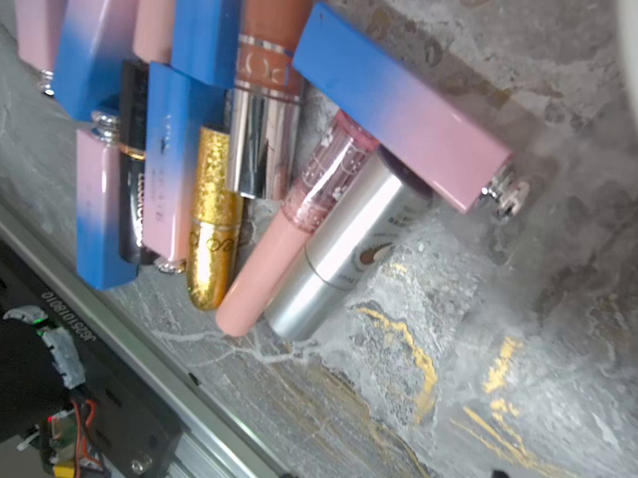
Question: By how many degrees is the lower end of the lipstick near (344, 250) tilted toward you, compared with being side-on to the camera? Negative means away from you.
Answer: -32

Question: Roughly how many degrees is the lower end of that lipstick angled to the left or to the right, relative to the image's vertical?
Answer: to the left by 39°

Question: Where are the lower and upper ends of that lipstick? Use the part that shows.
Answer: (276, 334) and (409, 168)

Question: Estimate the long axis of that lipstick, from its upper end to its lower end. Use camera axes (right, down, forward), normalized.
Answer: x=-0.53, y=0.68, z=0.51

